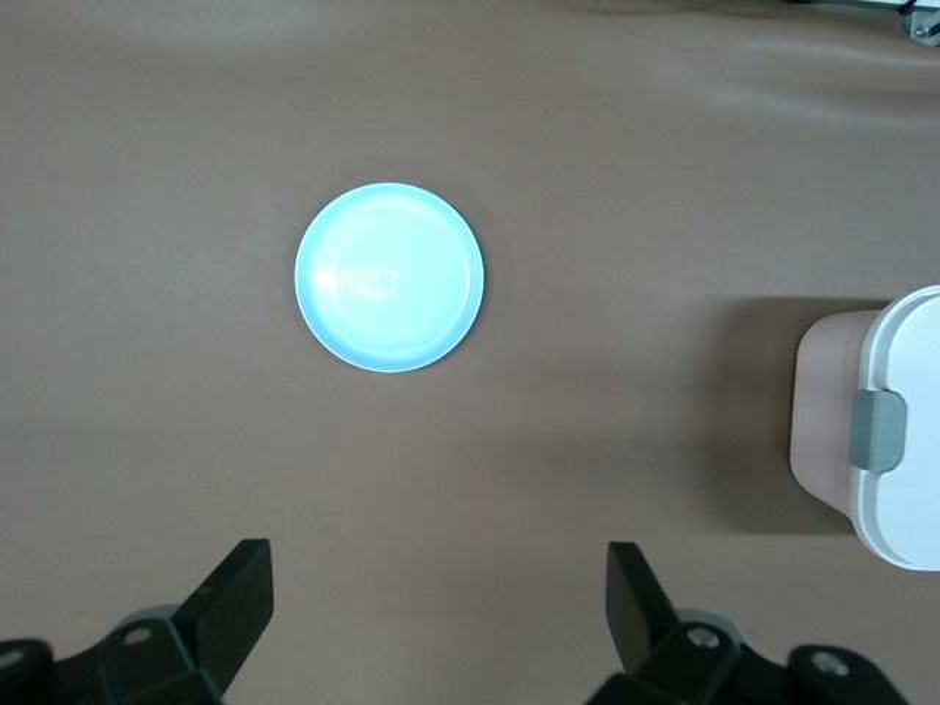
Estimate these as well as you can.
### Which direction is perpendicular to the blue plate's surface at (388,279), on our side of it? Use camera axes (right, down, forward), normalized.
[0.04, 0.07, -1.00]

